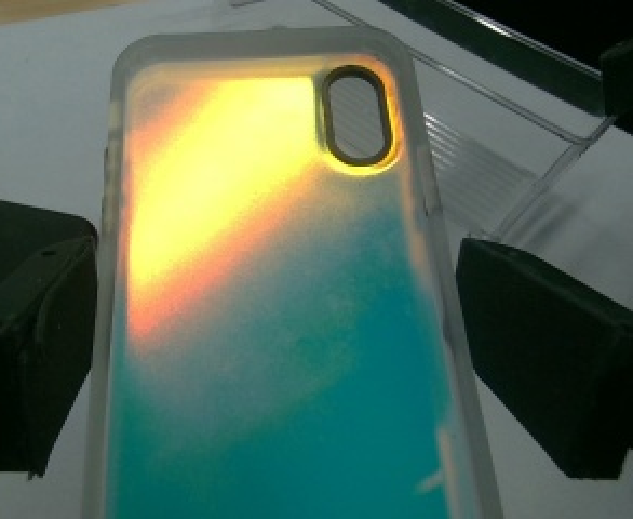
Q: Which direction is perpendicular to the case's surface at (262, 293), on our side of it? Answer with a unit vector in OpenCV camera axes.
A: [0.15, -0.34, -0.93]
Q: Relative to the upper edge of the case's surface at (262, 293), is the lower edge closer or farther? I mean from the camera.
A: Closer.
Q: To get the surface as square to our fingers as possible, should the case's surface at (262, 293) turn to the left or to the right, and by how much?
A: Turn it 2 degrees to the right.
